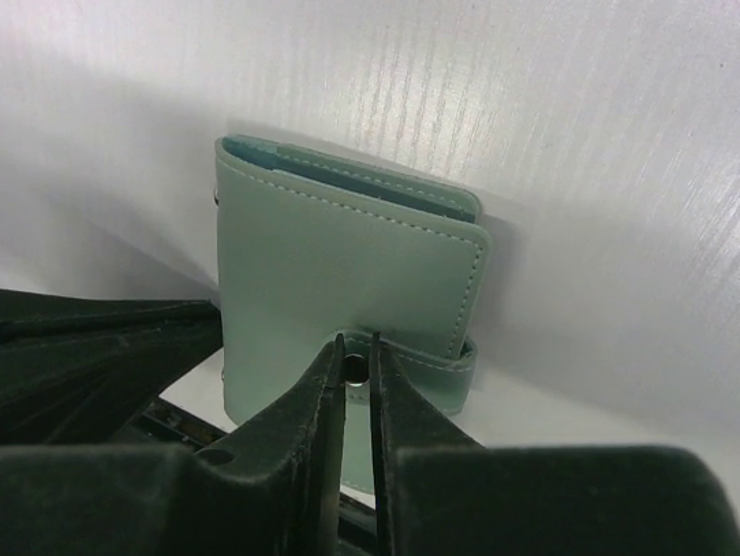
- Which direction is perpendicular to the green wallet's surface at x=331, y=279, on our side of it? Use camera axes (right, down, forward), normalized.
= x=-0.36, y=0.48, z=-0.80
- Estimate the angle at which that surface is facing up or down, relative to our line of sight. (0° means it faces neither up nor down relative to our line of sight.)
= Down by 32 deg.
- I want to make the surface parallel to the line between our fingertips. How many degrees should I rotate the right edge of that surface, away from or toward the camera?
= Turn it away from the camera by 21 deg.
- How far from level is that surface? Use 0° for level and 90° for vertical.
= 2 deg.
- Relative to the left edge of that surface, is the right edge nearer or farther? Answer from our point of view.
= Nearer.
